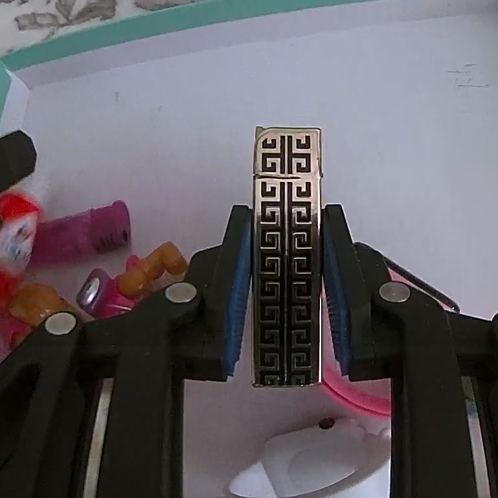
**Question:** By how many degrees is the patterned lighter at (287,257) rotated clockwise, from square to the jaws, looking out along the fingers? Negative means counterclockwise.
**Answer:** 0

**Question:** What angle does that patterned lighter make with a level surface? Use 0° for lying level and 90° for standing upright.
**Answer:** 8°

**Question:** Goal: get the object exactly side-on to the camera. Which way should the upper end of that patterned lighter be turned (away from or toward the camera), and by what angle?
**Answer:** turn it away from the camera by 1°

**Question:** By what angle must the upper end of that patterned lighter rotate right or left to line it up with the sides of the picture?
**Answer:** 0°

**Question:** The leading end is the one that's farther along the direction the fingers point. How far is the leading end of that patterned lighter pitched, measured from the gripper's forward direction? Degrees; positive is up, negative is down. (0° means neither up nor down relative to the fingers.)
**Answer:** 55

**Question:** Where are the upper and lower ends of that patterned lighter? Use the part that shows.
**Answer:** (287,127) and (286,386)

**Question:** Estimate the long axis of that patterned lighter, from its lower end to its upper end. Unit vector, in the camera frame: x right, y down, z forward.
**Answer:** x=0.02, y=-1.00, z=0.01

